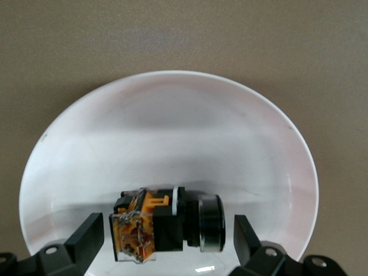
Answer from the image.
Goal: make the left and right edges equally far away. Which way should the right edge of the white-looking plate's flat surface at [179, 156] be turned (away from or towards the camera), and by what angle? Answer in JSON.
{"turn": "towards", "degrees": 3}
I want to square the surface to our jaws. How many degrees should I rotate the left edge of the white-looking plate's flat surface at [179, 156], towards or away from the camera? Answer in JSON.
{"turn": "away", "degrees": 3}
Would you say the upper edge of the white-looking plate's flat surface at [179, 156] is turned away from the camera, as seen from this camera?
no
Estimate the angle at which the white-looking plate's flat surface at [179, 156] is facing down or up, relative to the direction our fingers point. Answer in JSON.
{"direction": "down", "degrees": 11}
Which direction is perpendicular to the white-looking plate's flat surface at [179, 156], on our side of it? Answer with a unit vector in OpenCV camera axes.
(0.06, 0.30, -0.95)
